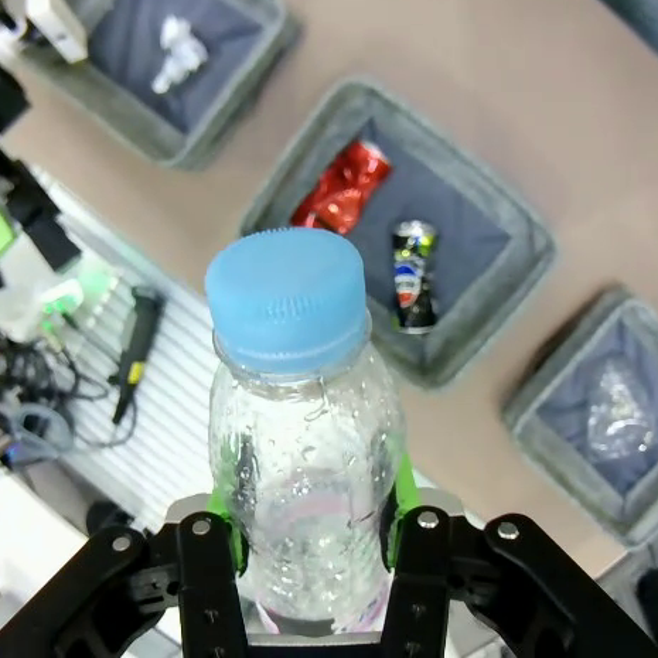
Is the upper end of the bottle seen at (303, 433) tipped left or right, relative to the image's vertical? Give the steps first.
Ends: upper (273, 230); lower (331, 635)
Result: Left
